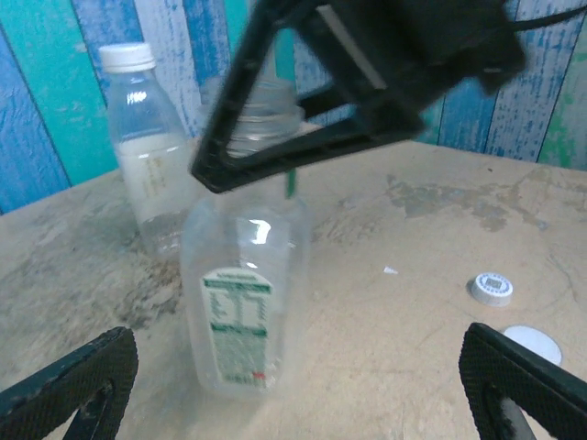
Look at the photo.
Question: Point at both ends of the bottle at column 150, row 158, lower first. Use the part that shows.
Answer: column 170, row 261 and column 128, row 42

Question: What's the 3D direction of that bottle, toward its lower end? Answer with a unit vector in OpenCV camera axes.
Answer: [-0.01, 0.87, 0.49]

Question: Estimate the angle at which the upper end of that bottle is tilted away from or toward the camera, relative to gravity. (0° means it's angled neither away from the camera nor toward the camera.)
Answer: away from the camera by 1 deg

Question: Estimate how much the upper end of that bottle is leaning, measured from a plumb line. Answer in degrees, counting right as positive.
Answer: 4

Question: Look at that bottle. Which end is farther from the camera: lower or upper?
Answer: the lower end

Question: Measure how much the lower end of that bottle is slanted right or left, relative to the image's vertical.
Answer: right by 11 deg

